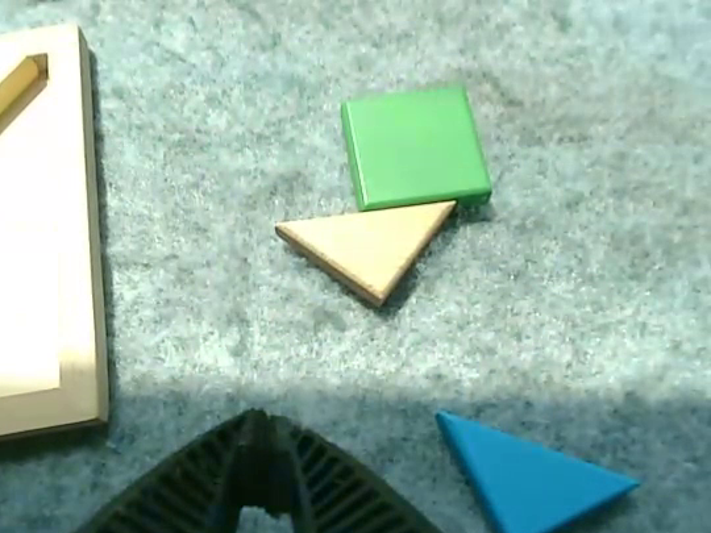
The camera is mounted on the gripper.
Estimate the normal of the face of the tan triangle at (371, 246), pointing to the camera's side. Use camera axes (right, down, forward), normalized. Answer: [0.07, -0.37, -0.92]
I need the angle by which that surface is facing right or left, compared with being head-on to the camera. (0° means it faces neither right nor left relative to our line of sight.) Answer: right by 6 degrees
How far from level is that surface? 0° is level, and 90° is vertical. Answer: 1 degree
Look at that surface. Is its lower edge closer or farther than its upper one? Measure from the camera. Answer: closer
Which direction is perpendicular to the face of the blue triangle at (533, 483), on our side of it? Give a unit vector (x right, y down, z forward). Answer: [0.06, -0.39, -0.92]
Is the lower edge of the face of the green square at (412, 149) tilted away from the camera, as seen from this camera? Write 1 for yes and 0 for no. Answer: 0
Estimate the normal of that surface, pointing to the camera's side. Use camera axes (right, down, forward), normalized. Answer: [0.04, -0.37, -0.93]
